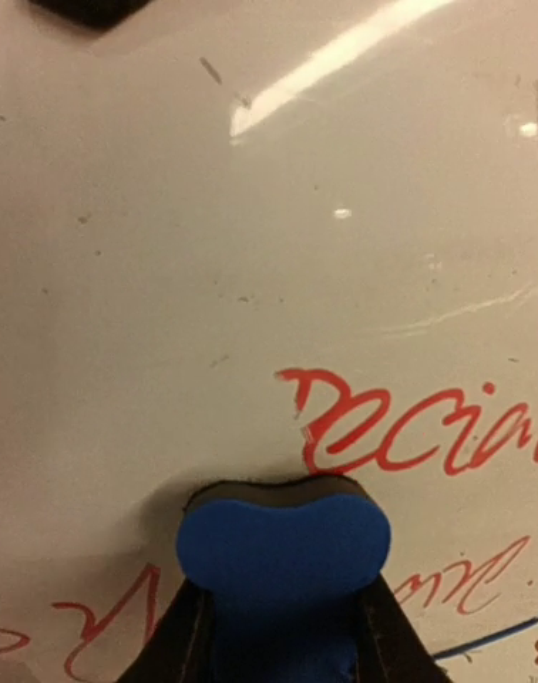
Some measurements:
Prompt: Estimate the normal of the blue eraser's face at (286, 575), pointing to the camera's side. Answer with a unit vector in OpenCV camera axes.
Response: x=0.05, y=0.00, z=-1.00

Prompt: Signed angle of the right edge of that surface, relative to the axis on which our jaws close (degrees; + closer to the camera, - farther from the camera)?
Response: -5

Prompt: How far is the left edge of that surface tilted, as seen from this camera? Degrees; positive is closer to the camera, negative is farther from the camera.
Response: 6

